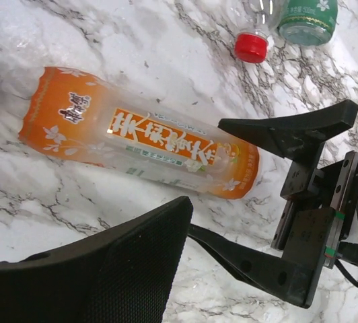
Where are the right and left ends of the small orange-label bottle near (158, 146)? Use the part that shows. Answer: (255, 178) and (29, 103)
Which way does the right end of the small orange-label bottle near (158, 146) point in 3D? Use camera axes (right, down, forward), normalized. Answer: [0.90, 0.30, 0.32]
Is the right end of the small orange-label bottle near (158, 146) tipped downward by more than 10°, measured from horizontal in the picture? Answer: yep
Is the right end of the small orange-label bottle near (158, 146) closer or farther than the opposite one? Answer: farther
